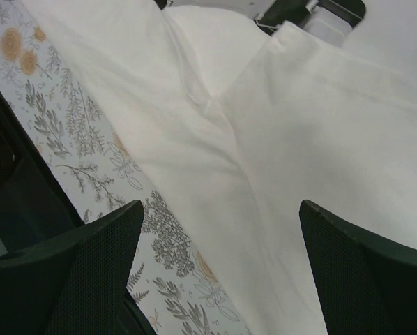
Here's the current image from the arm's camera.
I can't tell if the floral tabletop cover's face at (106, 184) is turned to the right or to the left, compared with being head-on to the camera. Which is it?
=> Left
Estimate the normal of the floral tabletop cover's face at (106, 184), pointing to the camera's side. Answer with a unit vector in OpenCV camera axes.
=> x=-0.42, y=0.05, z=-0.90
